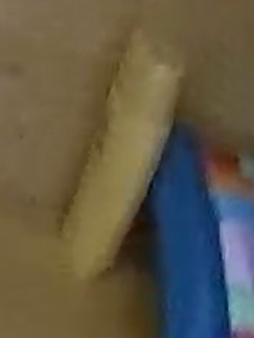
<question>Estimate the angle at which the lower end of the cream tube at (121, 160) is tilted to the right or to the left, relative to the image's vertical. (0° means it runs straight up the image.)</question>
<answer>20° to the left</answer>
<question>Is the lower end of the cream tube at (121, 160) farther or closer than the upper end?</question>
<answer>farther</answer>
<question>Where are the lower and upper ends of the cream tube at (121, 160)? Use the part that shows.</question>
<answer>(74, 277) and (160, 39)</answer>
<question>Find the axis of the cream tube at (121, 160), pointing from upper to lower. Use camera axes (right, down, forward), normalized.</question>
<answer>[-0.35, 0.81, 0.48]</answer>
